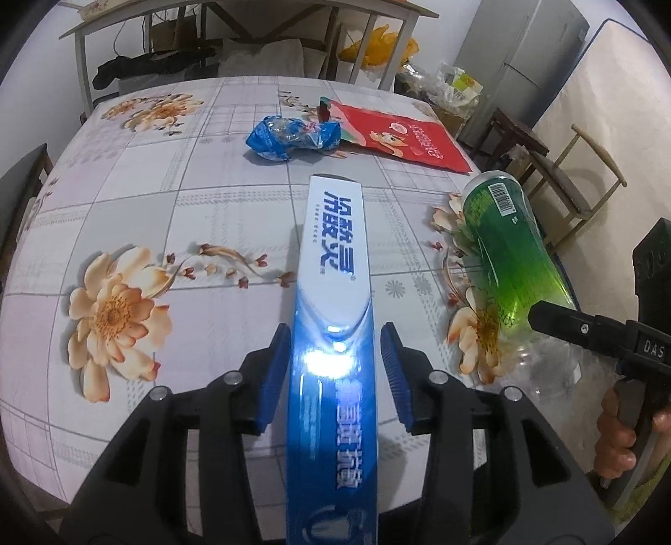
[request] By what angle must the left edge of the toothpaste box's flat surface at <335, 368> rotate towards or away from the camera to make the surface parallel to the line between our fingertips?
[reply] turn it away from the camera by 8°
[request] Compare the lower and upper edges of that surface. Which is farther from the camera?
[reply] upper
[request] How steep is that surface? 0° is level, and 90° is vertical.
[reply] 5°
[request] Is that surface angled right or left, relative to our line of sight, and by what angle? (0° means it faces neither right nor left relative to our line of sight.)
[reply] right by 9°
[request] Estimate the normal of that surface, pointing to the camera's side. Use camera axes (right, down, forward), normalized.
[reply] x=0.15, y=-0.58, z=-0.80
